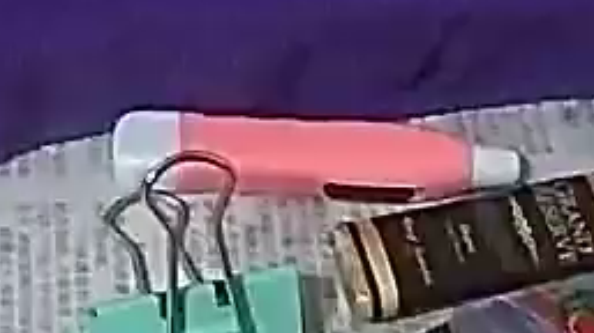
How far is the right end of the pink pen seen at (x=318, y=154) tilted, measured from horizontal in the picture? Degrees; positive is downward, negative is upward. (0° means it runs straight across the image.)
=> 7
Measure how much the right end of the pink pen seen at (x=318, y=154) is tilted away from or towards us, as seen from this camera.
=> 7 degrees away.
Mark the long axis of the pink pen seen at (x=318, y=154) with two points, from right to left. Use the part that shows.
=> (x=523, y=178) and (x=112, y=128)
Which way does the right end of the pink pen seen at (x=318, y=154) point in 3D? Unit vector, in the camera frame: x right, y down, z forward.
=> [0.99, 0.12, 0.11]
